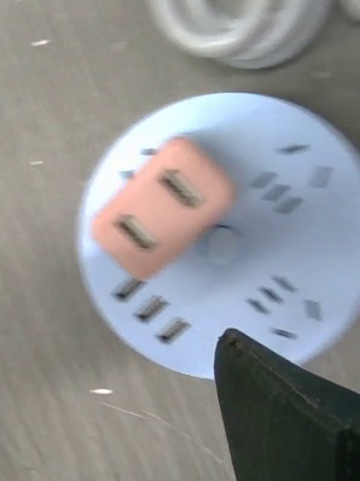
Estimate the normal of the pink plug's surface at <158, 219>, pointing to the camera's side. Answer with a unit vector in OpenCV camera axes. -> [-0.01, 0.13, -0.99]
